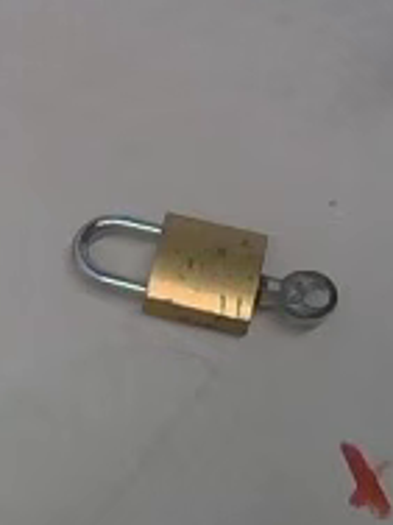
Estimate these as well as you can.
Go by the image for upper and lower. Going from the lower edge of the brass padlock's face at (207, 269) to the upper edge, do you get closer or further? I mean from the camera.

further

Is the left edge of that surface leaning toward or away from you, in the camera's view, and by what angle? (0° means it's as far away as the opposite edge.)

7 degrees toward me

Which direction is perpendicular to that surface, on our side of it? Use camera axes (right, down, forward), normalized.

[0.09, -0.60, -0.79]

